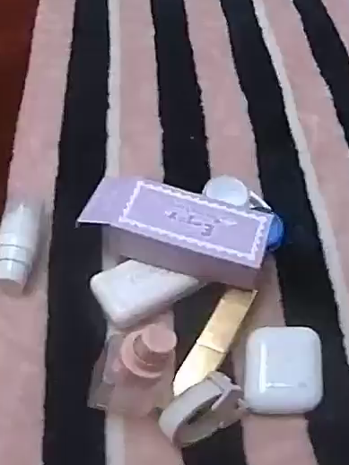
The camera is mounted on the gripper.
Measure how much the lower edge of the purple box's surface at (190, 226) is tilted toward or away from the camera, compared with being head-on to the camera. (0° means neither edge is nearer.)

toward by 30°

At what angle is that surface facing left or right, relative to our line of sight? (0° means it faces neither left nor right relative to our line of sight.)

right by 3°

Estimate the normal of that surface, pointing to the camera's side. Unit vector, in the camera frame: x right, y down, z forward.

[0.02, -0.49, -0.87]

